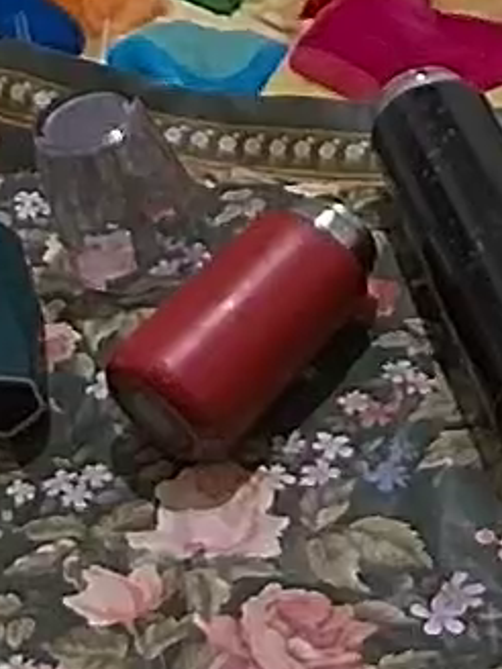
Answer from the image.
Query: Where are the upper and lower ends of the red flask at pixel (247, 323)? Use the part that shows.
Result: (354, 210) and (138, 433)
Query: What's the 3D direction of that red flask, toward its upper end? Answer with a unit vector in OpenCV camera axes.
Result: (0.61, -0.67, 0.42)
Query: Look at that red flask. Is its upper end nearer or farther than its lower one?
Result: Farther
